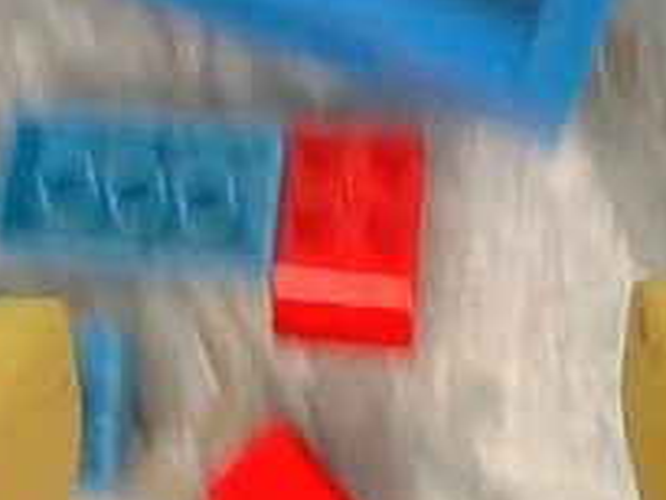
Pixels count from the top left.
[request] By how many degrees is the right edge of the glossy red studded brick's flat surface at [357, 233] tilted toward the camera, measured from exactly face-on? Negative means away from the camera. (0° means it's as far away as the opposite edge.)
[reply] 0
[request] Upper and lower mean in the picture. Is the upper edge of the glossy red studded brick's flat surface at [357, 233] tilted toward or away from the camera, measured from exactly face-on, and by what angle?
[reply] away by 8 degrees
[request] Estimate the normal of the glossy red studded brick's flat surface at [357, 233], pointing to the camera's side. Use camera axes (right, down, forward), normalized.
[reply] [-0.02, -0.14, -0.99]
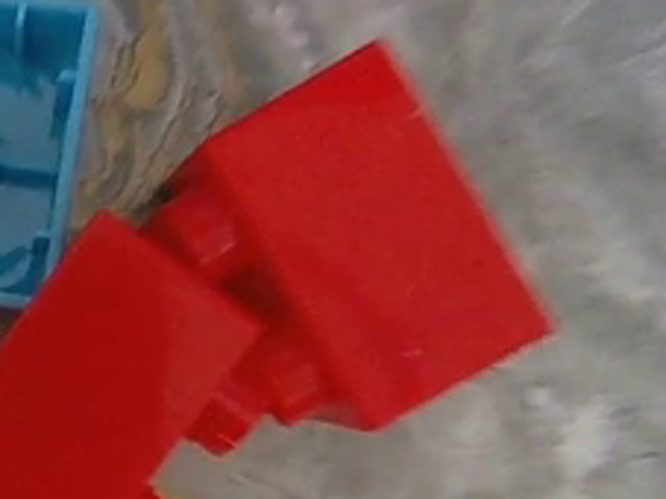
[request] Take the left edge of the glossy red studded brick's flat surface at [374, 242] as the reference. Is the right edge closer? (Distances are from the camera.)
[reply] no
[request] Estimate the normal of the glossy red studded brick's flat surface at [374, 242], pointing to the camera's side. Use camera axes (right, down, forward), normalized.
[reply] [0.25, -0.05, -0.97]
